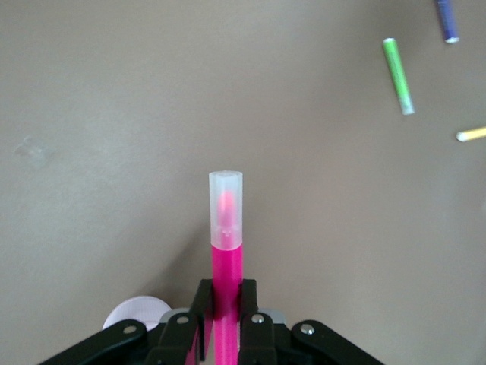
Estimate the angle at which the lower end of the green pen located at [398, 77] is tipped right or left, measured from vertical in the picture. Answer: 15 deg right.
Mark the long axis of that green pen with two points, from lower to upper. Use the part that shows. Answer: [409, 114] and [388, 37]
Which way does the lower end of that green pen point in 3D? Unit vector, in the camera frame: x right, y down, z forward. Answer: x=0.30, y=0.95, z=0.05
